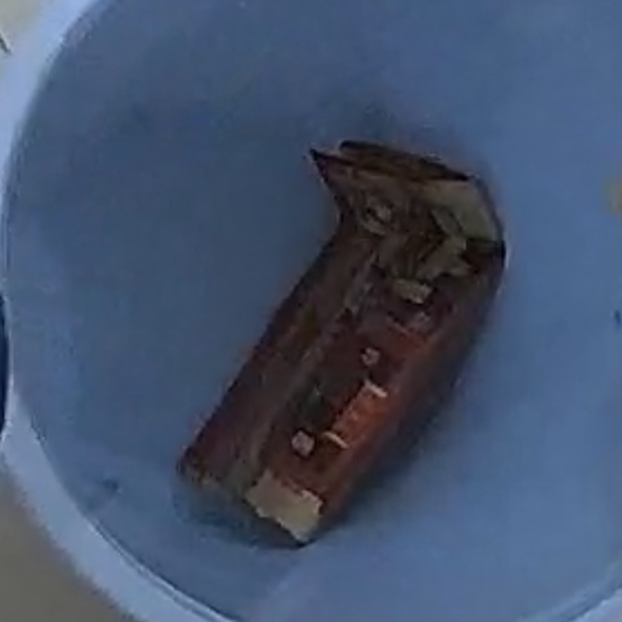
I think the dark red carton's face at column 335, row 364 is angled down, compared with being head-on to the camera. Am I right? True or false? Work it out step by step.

Normal (right, down, forward): (0.00, -0.27, -0.96)
Result: false

